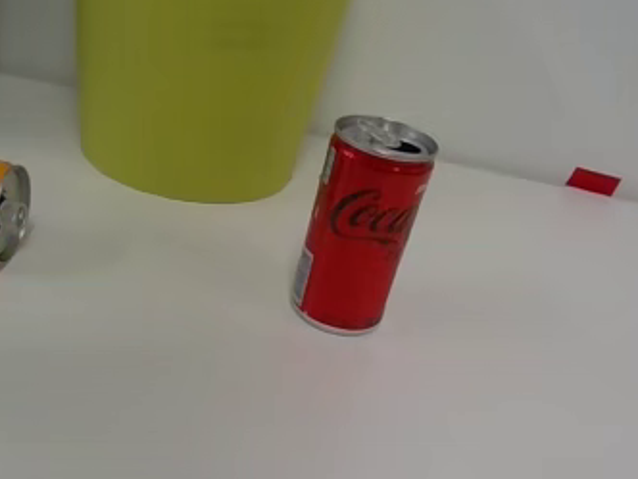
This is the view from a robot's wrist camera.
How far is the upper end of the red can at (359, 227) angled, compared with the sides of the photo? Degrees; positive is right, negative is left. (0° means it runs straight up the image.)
17
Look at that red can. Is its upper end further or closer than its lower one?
closer
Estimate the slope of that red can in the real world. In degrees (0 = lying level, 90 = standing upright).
89 degrees
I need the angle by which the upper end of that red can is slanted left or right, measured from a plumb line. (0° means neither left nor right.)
0 degrees
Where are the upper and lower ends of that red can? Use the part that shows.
(391, 120) and (329, 330)
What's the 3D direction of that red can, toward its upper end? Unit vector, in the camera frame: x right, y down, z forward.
[0.23, -0.86, -0.46]
